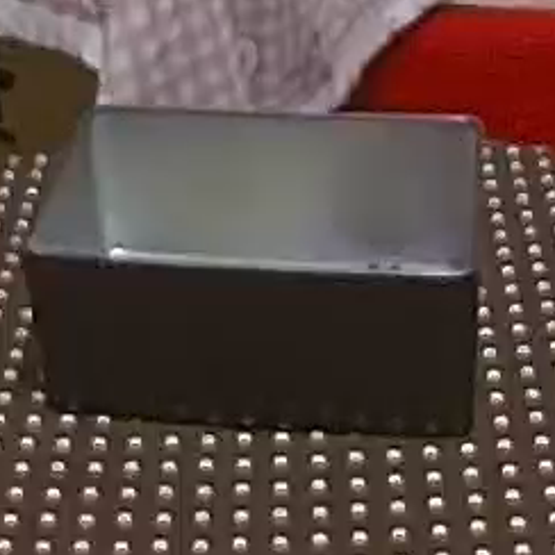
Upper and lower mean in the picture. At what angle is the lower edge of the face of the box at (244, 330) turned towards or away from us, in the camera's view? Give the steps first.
Normal (right, down, forward): (-0.13, 0.60, -0.79)
Result: Away by 39°

